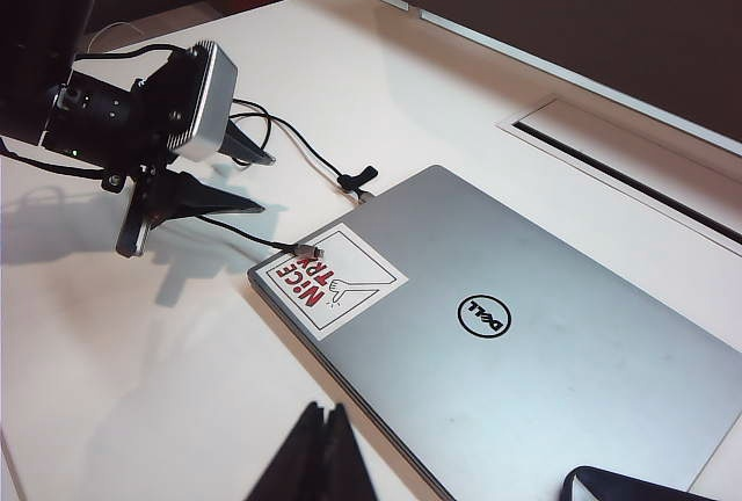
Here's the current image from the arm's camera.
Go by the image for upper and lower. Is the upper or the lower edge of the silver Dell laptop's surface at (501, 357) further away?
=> Upper.
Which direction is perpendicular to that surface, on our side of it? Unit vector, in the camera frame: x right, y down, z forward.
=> [-0.01, -0.69, -0.72]
